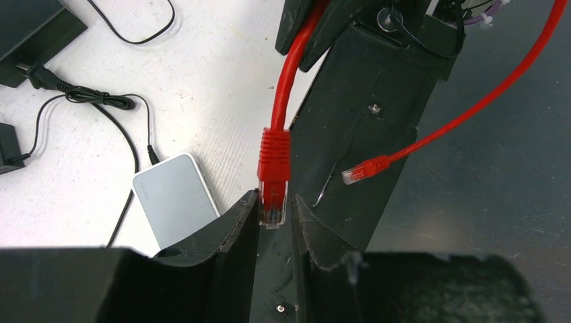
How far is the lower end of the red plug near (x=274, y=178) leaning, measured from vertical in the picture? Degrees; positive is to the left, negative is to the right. 1
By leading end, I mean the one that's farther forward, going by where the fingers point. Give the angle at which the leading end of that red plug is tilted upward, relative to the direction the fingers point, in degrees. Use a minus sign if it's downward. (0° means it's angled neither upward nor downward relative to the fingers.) 49
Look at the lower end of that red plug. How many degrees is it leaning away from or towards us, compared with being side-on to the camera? Away by 13°.
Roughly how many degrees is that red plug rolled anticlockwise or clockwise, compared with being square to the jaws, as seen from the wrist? Clockwise by 2°.
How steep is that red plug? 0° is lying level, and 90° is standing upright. 15°.
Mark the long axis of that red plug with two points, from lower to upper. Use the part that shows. (x=273, y=228) and (x=275, y=128)
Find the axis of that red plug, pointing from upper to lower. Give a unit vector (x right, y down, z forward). x=-0.03, y=0.99, z=0.16
